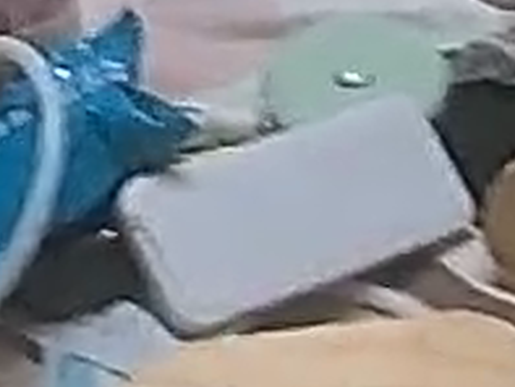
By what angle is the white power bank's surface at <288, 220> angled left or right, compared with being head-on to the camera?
right by 20°
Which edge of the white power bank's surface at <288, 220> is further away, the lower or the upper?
the upper edge
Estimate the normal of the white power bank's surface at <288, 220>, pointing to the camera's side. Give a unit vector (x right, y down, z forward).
(0.31, -0.40, -0.87)
